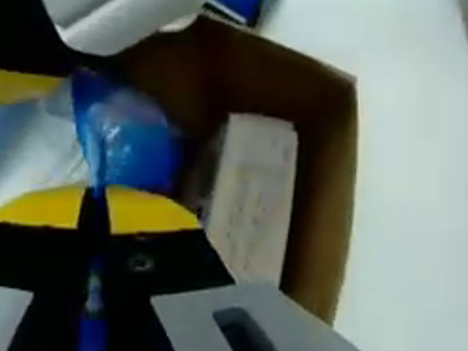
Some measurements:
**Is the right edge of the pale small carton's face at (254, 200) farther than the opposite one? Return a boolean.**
True

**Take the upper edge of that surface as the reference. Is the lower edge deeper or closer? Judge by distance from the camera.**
Closer.

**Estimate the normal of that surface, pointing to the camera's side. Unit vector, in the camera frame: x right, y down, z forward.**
x=0.32, y=-0.37, z=-0.87

